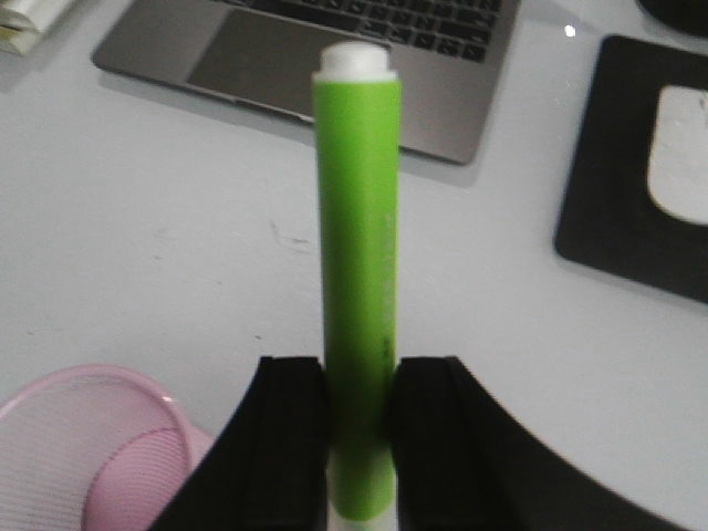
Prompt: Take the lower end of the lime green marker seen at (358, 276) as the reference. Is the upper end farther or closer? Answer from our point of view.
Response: Closer

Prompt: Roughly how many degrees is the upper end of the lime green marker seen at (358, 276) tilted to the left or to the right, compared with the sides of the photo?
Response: 0 degrees

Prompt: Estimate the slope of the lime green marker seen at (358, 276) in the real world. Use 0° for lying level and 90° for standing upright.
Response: 52 degrees

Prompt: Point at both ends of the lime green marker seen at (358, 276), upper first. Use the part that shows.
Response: (359, 42) and (358, 520)

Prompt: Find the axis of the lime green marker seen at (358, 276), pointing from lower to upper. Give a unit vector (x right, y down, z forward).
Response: (0.00, -0.91, -0.41)

